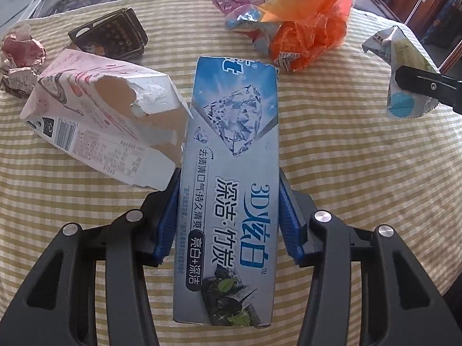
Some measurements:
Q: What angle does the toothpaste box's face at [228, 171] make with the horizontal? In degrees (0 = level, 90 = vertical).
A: 4°
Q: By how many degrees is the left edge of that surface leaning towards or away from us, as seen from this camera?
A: 1° towards us
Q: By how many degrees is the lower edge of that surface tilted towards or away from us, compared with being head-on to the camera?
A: 12° towards us
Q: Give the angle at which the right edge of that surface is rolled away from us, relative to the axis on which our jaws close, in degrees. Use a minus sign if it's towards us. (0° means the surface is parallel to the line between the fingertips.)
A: 0
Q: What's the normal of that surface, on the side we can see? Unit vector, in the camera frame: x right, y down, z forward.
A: x=0.03, y=-0.21, z=-0.98
